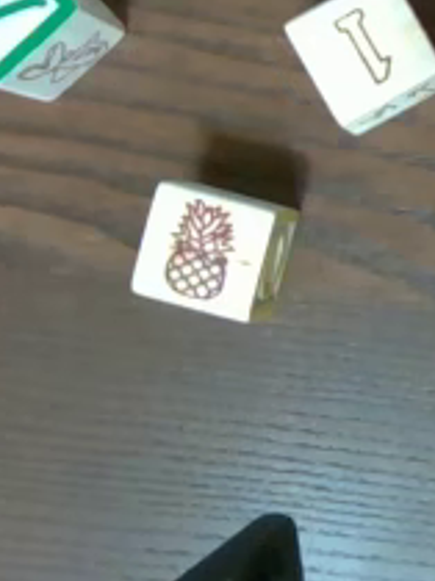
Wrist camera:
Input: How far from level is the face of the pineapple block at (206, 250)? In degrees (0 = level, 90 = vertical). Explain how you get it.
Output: Normal (right, down, forward): x=-0.28, y=0.08, z=-0.95
Up: x=-0.28, y=0.08, z=-0.96
Result: 0°
